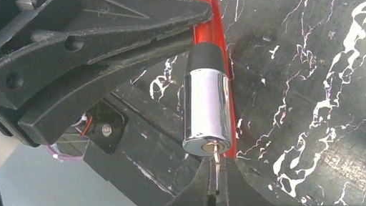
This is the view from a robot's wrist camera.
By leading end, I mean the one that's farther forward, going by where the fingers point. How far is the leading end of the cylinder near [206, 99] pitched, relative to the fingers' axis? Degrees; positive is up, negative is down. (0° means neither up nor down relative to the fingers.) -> 17
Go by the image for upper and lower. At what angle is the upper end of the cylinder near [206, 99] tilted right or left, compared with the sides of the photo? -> 0°
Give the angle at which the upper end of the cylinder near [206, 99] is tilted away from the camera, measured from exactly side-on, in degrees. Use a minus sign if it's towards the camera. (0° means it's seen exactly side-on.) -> 29
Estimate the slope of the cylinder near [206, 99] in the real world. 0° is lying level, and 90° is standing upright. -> 23°
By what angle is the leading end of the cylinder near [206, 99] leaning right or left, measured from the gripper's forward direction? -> 1° left
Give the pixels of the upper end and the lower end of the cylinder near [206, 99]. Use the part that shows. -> [206, 42] and [207, 155]
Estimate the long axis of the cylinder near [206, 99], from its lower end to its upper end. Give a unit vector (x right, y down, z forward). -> [0.03, -0.89, 0.45]
